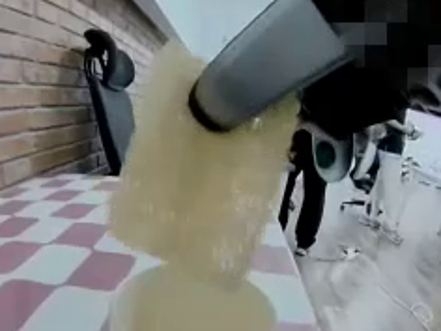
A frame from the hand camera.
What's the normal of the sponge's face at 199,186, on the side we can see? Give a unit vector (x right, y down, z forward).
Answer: x=0.13, y=-0.05, z=-0.99
